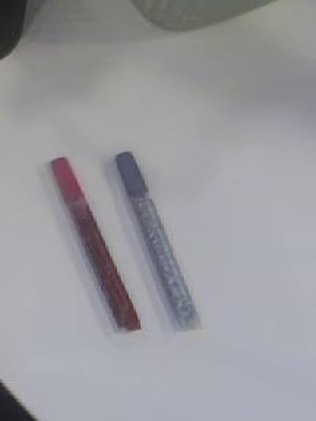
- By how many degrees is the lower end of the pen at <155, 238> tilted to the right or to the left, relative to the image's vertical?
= right by 21 degrees
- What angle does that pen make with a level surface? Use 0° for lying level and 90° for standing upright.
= 1 degree
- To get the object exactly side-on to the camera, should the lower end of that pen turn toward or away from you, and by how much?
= turn it away from me by 13 degrees
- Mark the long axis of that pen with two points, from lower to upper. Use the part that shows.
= <189, 328> and <123, 152>
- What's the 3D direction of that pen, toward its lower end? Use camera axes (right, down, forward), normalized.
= x=0.31, y=0.91, z=-0.26
